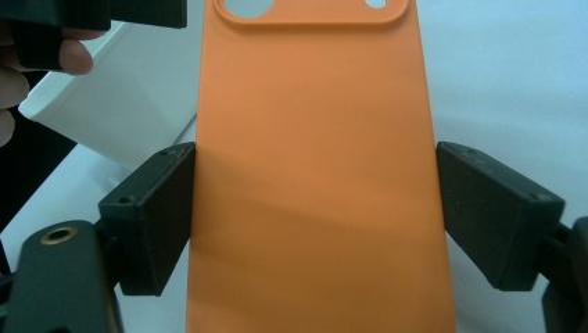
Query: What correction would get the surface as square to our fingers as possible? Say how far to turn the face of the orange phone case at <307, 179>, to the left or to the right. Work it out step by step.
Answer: Normal (right, down, forward): (-0.02, -0.18, -0.98)
Fingers: (-0.01, -0.29, 0.96)
Result: Turn it 2° right.
